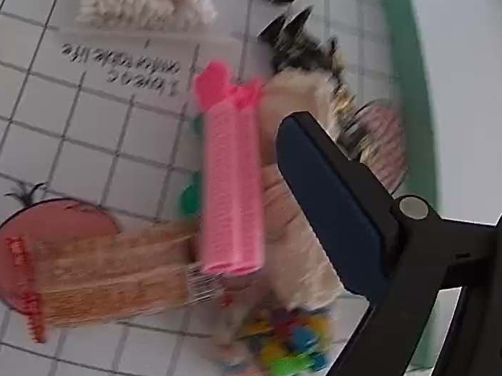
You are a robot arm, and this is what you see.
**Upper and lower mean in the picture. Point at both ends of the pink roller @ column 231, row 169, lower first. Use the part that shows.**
column 229, row 278 and column 227, row 59

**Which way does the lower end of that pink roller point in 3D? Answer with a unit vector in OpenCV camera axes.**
(0.05, 0.92, -0.38)

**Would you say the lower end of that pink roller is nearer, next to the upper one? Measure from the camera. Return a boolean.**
True

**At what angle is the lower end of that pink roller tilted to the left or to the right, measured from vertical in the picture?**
1° right.

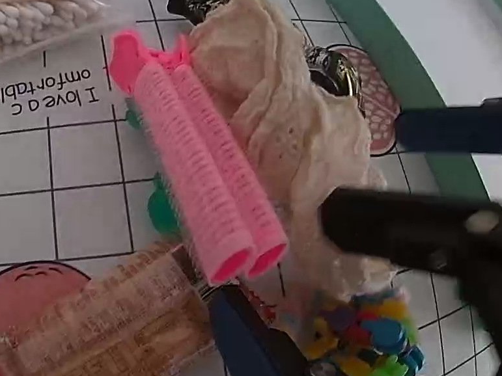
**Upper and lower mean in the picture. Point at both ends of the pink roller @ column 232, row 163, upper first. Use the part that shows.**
column 175, row 66 and column 282, row 263

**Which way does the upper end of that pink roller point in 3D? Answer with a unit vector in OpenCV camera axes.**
(-0.43, -0.78, 0.45)

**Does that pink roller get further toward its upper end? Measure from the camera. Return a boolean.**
True

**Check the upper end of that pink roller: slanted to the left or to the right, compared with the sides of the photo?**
Left.

